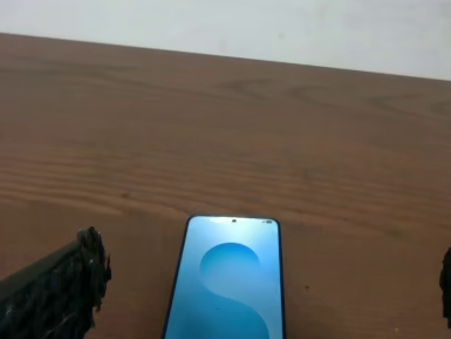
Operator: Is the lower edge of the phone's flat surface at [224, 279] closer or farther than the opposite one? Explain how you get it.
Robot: Normal (right, down, forward): x=0.01, y=-0.77, z=-0.64
Result: Closer.
